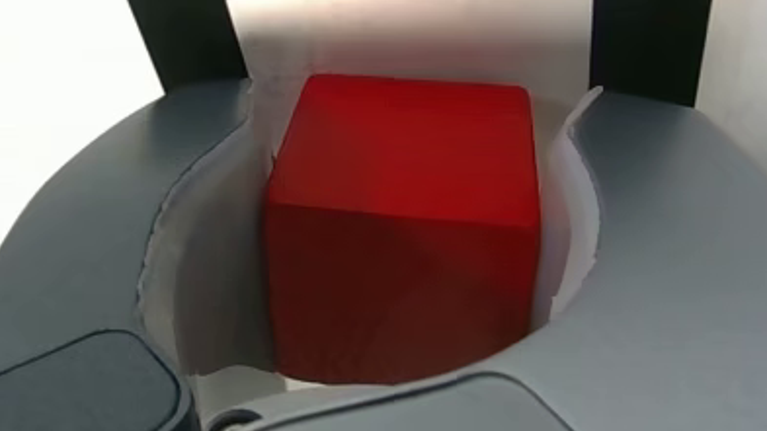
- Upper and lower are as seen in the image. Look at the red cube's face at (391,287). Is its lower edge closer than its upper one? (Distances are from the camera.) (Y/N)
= N
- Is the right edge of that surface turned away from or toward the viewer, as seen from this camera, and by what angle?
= Toward the viewer by 6°
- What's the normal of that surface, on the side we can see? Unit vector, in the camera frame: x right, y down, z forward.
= [-0.08, 0.53, -0.85]
